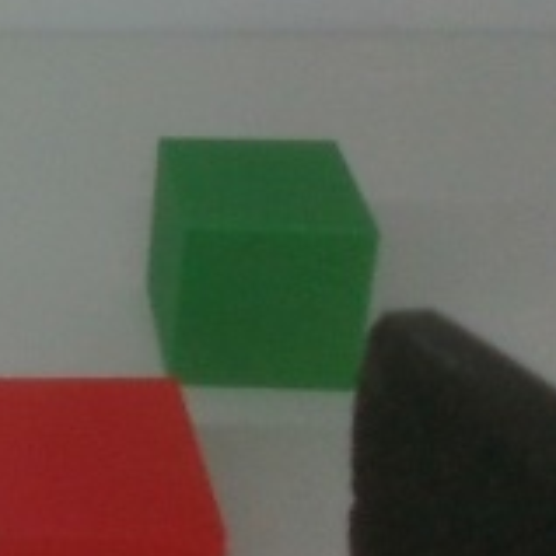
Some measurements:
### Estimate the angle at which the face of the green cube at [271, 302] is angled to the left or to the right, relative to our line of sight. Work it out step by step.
Normal (right, down, forward): [0.14, 0.50, -0.85]
Result: right by 9 degrees

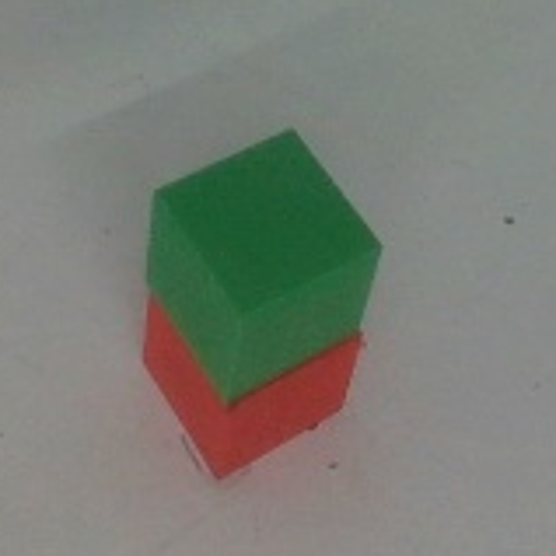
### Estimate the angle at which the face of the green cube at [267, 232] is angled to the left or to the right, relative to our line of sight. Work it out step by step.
Normal (right, down, forward): [0.03, -0.48, -0.88]
Result: right by 2 degrees

